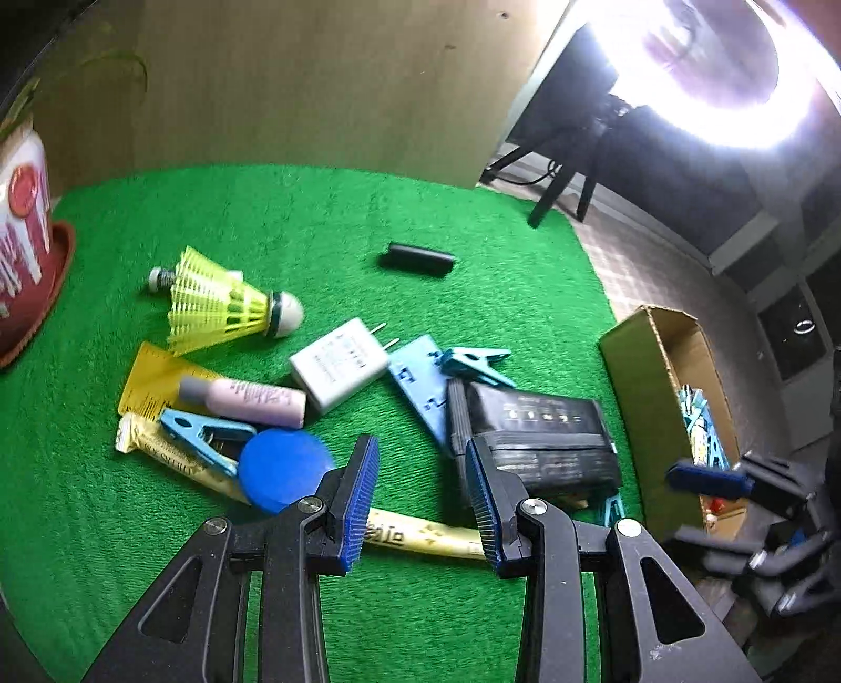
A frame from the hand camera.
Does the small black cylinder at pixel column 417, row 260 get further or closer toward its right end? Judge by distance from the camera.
Further

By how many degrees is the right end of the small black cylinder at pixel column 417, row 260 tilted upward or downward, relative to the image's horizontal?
Down by 10 degrees

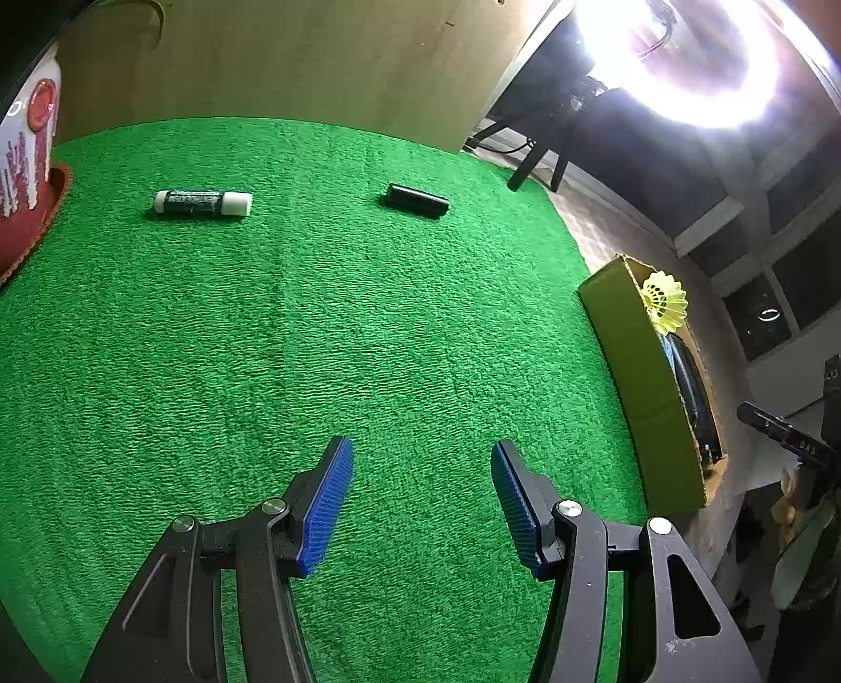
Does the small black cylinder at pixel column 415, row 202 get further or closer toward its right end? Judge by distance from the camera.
Further

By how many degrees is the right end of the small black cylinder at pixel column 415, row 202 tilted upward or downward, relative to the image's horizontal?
Down by 16 degrees

